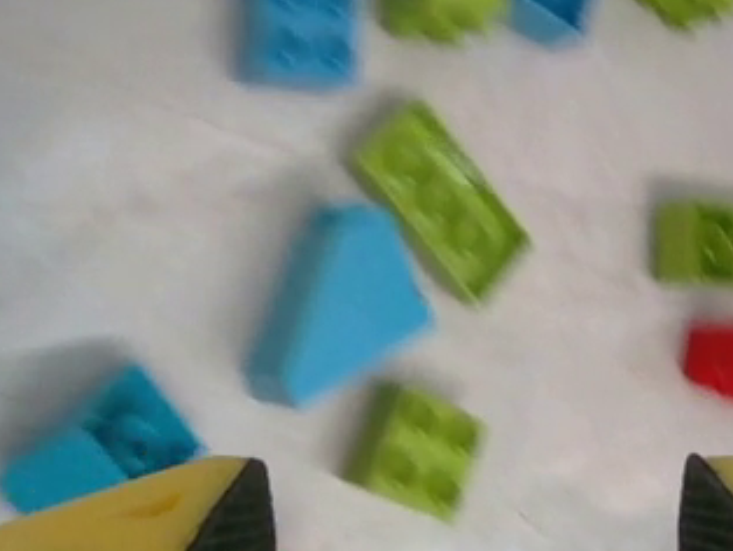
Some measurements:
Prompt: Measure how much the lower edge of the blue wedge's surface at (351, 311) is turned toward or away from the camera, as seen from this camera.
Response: 0 degrees

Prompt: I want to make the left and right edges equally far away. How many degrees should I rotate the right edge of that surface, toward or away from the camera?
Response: turn it 26 degrees toward the camera

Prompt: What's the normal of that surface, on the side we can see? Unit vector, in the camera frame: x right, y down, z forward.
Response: x=0.46, y=-0.04, z=-0.89

